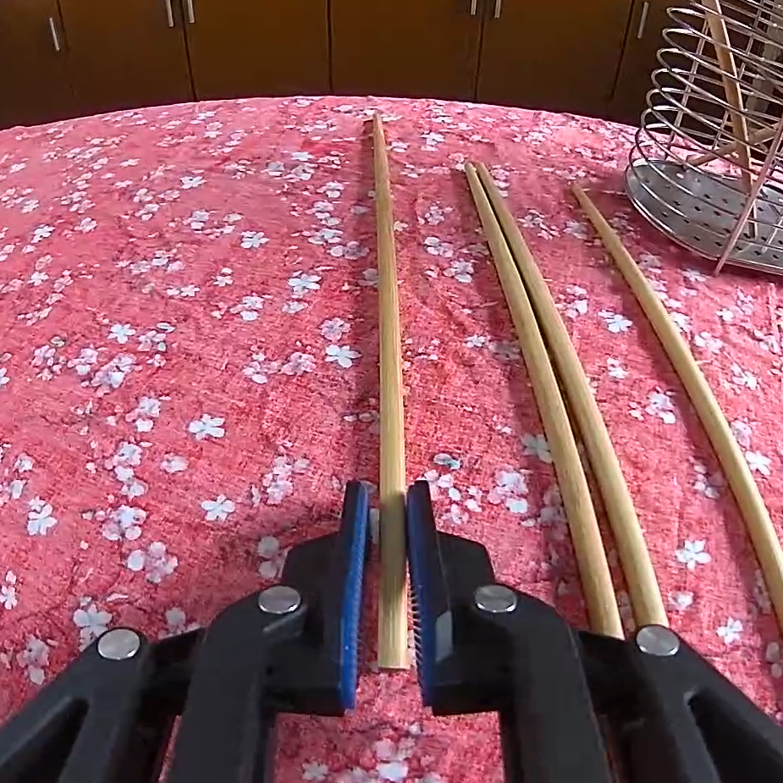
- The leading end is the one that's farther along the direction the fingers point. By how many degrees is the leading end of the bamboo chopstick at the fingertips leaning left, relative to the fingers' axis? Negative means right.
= 1
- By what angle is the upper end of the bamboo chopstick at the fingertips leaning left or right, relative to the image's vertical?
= left by 2°
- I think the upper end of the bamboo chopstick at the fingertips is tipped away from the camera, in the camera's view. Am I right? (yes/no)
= yes
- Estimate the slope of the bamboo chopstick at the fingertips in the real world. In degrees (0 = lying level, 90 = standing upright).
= 1°
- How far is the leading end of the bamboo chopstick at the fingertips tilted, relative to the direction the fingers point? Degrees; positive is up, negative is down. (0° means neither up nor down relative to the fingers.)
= 35
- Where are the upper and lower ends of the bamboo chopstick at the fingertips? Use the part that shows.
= x=382, y=113 and x=397, y=668
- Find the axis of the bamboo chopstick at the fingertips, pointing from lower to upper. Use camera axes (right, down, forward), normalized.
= x=-0.02, y=-0.80, z=0.60
